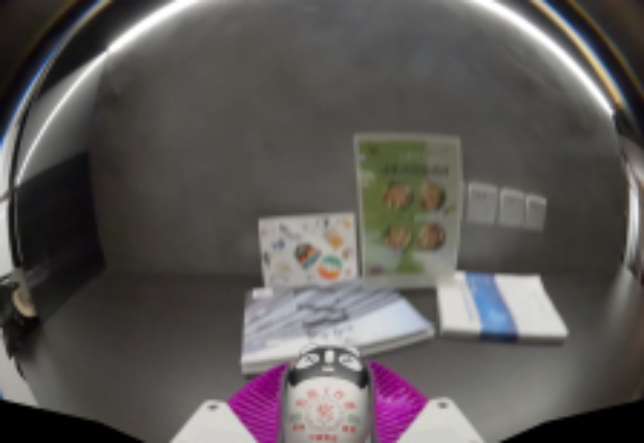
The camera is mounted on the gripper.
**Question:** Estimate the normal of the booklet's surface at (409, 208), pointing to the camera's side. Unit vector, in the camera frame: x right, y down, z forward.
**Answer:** [-0.11, 0.24, -0.97]

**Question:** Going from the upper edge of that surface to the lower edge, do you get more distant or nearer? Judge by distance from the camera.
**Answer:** more distant

